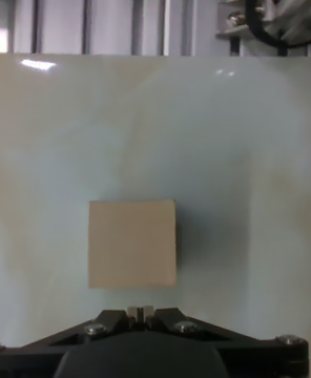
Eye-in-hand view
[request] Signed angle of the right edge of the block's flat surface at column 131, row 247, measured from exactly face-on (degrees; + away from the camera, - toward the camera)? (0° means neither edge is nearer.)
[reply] 2
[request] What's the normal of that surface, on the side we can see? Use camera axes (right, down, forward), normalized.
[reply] x=0.09, y=-0.10, z=-0.99
